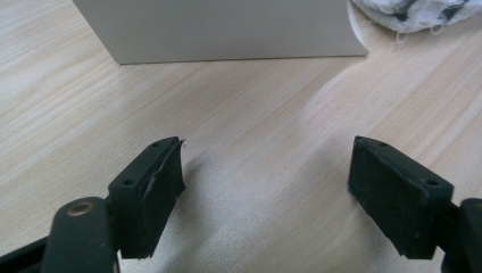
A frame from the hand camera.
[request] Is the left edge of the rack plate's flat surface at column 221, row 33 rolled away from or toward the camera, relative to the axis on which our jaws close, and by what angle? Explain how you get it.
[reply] Normal (right, down, forward): (0.02, 0.92, -0.39)
Line between the fingertips: (1.00, 0.00, 0.00)
Result: toward the camera by 1 deg
